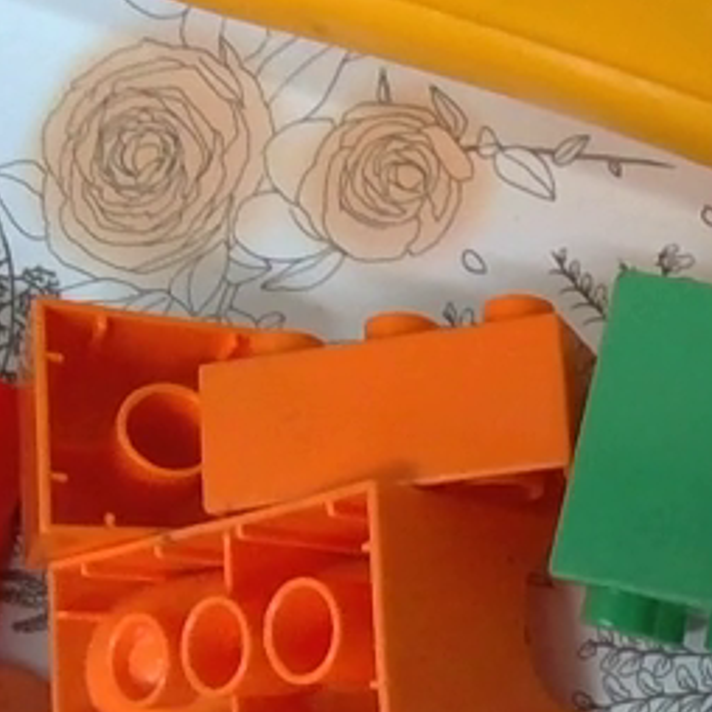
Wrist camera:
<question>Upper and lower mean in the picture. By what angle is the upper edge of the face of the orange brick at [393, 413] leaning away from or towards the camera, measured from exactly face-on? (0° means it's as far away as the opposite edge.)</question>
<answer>away by 16 degrees</answer>
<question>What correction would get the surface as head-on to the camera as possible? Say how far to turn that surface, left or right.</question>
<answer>turn it right by 27 degrees</answer>
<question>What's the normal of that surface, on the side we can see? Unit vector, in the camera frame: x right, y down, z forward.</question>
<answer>(-0.46, -0.29, -0.84)</answer>
